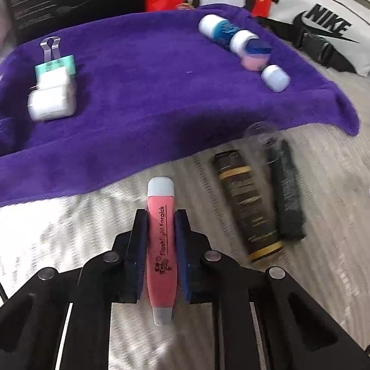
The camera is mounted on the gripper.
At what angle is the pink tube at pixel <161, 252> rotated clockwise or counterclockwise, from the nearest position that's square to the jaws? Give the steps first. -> Ends: upper <160, 177>; lower <162, 326>
Axis, lower to upper (right, down, forward): x=-0.06, y=-0.93, z=0.37
Fingers: x=-0.12, y=-0.37, z=0.92
Result: counterclockwise by 1 degree
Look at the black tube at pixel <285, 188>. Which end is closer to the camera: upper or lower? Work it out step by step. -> Ends: lower <290, 242>; upper <275, 136>
Axis, upper to lower (right, down, forward): x=-0.08, y=0.89, z=-0.45
Result: lower
